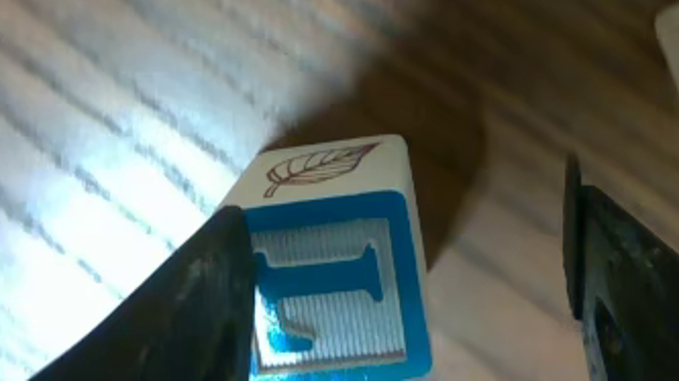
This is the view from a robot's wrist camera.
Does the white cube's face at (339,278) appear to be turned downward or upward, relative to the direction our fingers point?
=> upward
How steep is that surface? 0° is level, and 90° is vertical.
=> 3 degrees
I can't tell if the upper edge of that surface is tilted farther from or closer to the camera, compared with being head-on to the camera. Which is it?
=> closer to the camera
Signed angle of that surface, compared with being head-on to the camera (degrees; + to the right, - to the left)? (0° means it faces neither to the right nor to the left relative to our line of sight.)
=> -3
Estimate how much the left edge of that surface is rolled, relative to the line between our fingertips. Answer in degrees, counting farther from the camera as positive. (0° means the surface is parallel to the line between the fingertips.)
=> -2
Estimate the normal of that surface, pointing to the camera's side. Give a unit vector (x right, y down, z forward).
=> [-0.05, 0.30, -0.95]
